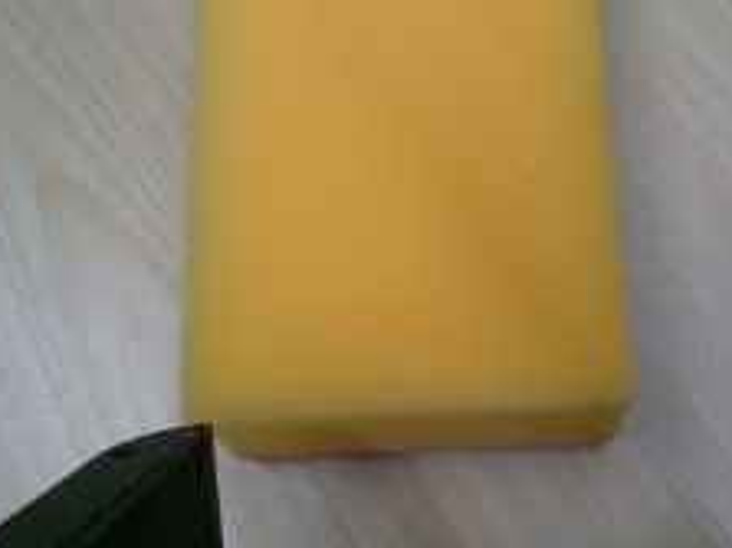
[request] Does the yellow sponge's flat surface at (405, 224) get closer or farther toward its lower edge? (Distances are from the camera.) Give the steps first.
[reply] Normal (right, down, forward): [-0.18, -0.34, -0.92]
Result: Closer.
